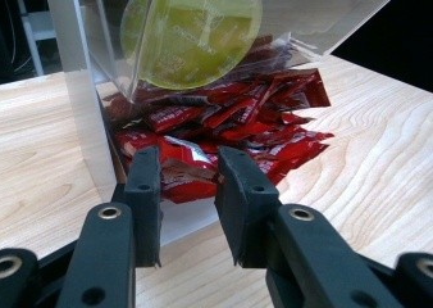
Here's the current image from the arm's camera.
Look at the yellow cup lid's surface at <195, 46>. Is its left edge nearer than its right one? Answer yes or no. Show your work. Normal (right, down, forward): [0.37, 0.83, -0.42]
Result: Yes
